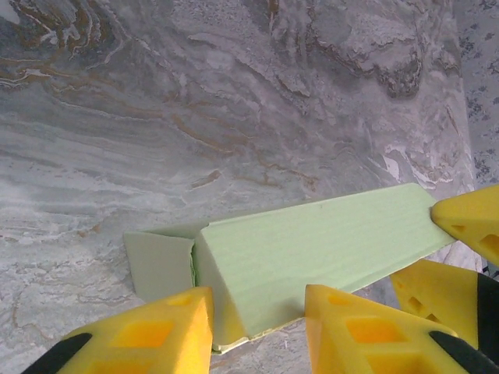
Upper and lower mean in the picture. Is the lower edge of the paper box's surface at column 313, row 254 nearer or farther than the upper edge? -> Nearer.
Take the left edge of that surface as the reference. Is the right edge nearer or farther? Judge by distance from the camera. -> Farther.
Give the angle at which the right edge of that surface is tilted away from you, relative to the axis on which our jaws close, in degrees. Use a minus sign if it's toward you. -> 21
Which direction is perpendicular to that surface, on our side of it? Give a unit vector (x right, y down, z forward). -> (0.34, -0.66, -0.67)
